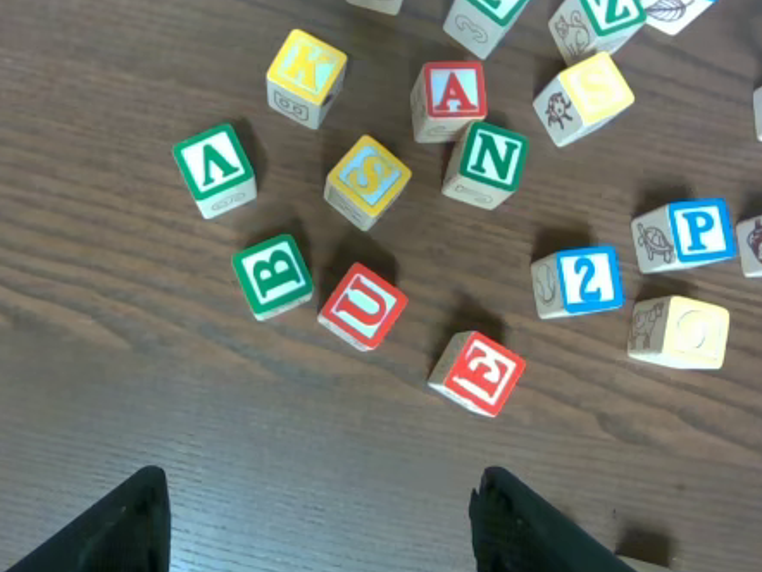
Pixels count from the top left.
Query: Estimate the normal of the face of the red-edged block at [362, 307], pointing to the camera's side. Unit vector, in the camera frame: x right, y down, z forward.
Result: (0.14, -0.14, -0.98)
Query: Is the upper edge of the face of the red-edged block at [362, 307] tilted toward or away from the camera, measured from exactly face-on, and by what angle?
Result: away by 6°
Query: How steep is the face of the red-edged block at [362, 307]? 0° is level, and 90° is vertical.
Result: 2°
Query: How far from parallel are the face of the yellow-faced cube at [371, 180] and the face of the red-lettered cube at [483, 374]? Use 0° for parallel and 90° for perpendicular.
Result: 2°
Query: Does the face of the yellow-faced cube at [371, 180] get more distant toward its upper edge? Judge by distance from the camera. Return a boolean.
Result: true
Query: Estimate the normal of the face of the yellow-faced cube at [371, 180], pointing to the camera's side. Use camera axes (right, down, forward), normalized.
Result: (0.13, -0.11, -0.99)
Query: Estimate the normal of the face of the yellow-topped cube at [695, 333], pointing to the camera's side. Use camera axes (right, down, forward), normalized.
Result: (0.15, -0.11, -0.98)
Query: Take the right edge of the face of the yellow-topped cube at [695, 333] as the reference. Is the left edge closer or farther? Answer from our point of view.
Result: closer
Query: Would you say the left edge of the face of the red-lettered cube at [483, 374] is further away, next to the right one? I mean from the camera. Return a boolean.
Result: false
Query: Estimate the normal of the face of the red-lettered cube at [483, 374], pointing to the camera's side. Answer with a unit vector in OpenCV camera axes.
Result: (0.16, -0.14, -0.98)
